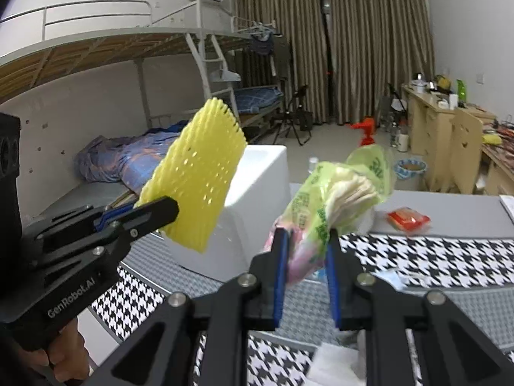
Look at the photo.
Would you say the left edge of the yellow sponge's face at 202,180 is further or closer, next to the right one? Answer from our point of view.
Closer.
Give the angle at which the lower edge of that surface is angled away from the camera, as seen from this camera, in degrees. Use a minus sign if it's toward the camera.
6
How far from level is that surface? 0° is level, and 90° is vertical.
85 deg.
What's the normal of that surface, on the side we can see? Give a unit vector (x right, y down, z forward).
x=0.78, y=0.11, z=-0.62
